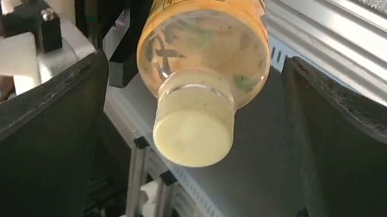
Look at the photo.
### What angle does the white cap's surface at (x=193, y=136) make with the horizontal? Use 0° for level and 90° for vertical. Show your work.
Normal (right, down, forward): (-0.14, 0.56, -0.82)
Up: (-0.80, 0.32, -0.51)
Result: 45 degrees

